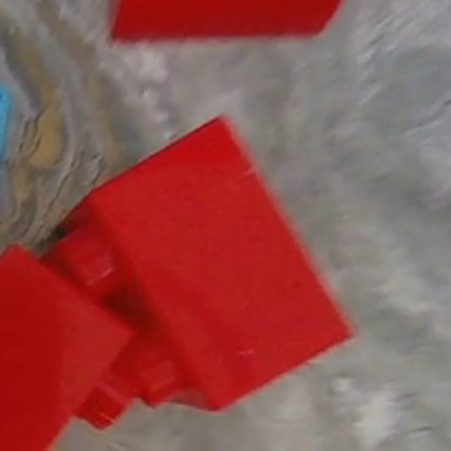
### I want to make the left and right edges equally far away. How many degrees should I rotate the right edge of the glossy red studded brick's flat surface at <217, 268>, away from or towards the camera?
Turn it 16 degrees towards the camera.

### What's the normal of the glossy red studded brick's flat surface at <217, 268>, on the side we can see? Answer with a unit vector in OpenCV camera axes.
(0.28, -0.10, -0.95)

